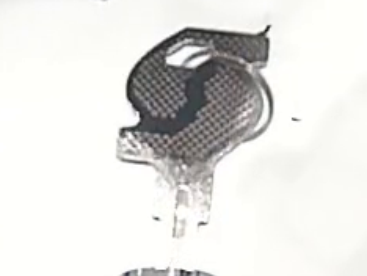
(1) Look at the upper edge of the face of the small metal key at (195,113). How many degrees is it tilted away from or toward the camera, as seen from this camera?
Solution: 23 degrees away from the camera
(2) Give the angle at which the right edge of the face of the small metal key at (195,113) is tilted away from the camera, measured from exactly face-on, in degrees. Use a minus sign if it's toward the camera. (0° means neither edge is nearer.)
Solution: 0
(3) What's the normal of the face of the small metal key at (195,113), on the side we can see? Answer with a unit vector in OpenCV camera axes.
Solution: x=-0.01, y=-0.36, z=-0.93
